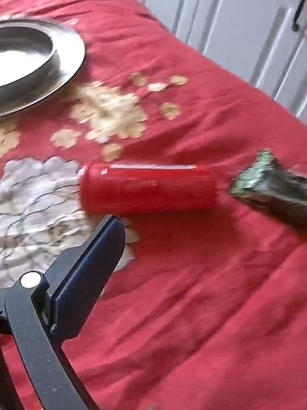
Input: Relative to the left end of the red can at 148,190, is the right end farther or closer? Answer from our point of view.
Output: Farther.
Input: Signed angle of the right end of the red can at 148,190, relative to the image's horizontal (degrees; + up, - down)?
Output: 2
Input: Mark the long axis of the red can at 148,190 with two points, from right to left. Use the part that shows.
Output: 218,187 and 79,191
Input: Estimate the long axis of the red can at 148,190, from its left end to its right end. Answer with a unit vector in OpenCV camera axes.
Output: x=0.99, y=-0.05, z=0.15
